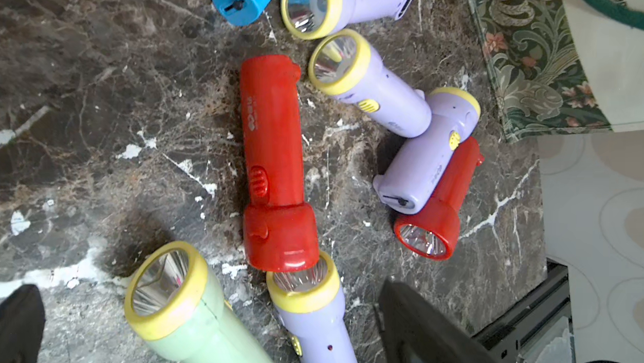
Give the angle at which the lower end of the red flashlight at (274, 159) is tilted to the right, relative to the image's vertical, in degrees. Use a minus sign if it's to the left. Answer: 4
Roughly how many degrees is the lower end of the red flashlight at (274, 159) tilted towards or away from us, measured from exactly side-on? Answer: away by 2 degrees
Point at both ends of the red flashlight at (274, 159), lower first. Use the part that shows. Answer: (282, 272) and (266, 55)
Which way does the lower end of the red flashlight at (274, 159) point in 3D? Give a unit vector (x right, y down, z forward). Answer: [0.07, 0.99, 0.09]
